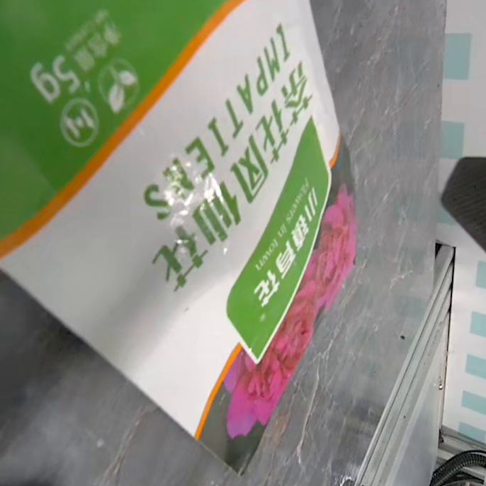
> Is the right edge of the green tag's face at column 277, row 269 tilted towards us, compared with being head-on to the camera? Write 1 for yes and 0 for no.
0
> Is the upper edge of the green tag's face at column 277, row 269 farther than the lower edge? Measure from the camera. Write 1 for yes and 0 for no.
0
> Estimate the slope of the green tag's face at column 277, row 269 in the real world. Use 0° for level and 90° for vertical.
3 degrees
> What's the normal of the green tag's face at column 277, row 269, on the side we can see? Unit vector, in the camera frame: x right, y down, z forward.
x=0.81, y=0.21, z=-0.55
